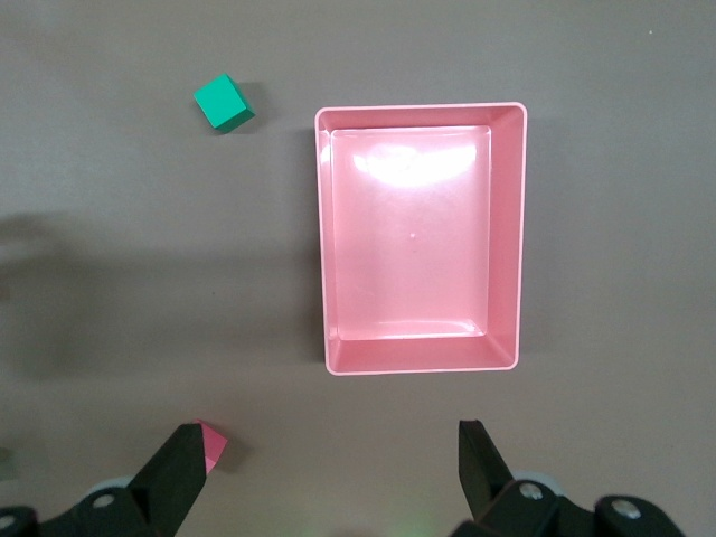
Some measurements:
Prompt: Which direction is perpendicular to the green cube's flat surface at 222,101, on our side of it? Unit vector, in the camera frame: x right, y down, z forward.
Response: [0.00, 0.21, -0.98]

